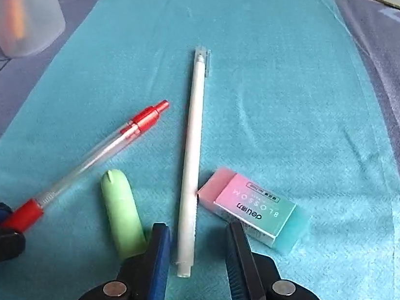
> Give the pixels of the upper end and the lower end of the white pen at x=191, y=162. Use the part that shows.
x=200, y=46 and x=183, y=277
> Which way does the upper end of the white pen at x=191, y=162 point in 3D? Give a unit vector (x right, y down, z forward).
(0.04, -0.79, 0.61)
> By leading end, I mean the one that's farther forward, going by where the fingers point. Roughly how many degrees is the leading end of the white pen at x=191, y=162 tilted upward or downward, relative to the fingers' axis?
upward by 38 degrees
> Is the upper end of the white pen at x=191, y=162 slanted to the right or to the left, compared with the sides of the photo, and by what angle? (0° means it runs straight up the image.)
to the right by 4 degrees
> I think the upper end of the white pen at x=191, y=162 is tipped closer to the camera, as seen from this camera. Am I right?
nope
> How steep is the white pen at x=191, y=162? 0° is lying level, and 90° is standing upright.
1 degree
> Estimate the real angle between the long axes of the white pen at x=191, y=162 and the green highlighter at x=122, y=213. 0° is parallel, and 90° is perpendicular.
23 degrees
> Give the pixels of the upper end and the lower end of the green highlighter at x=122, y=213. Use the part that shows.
x=111, y=169 and x=134, y=257
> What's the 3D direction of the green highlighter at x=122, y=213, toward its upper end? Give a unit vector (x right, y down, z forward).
(-0.34, -0.80, 0.50)
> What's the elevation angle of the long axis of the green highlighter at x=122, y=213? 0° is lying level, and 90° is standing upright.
6 degrees
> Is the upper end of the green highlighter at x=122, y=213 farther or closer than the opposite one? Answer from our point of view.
farther
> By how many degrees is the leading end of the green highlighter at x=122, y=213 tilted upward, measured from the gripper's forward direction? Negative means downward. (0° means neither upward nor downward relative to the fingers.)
44
